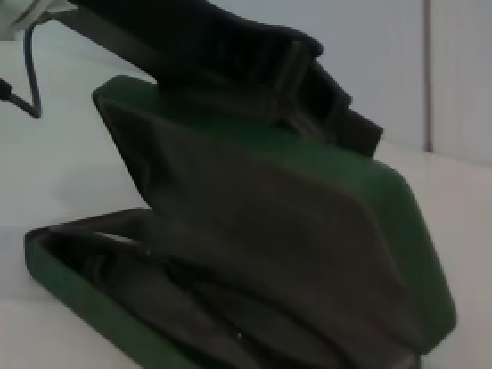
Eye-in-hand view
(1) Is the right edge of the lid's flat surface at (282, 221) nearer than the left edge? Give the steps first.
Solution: Normal (right, down, forward): x=-0.64, y=0.48, z=-0.60
Result: yes
